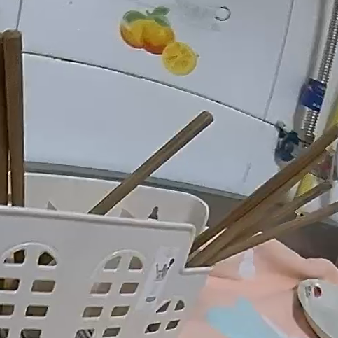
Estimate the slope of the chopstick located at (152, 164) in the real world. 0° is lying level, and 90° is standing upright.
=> 59 degrees
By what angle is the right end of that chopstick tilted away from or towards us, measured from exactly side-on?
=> Towards us by 10 degrees
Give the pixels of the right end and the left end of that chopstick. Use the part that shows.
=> (211, 113) and (92, 217)
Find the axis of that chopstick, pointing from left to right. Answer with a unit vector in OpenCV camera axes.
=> x=0.75, y=-0.65, z=-0.15
